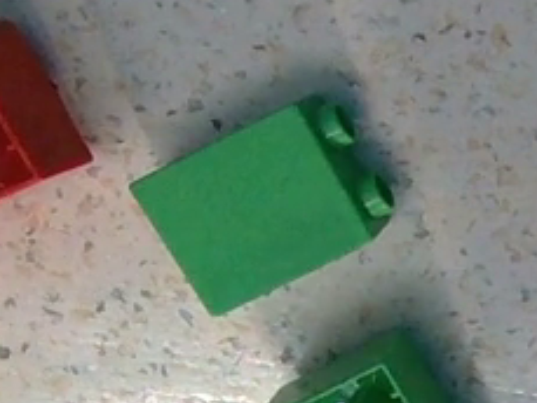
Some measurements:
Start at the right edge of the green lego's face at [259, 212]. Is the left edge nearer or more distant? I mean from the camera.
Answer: more distant
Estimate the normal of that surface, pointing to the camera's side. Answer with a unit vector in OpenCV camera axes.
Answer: (-0.32, 0.23, -0.92)
